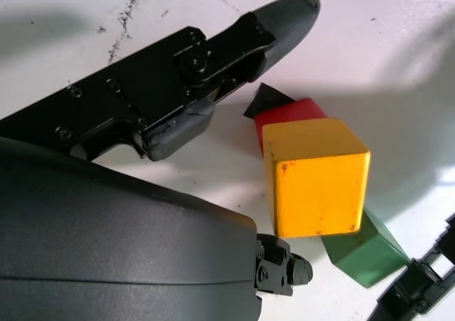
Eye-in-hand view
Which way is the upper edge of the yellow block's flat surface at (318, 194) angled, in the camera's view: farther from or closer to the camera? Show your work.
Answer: Normal (right, down, forward): (-0.02, 0.45, -0.89)
Result: Closer
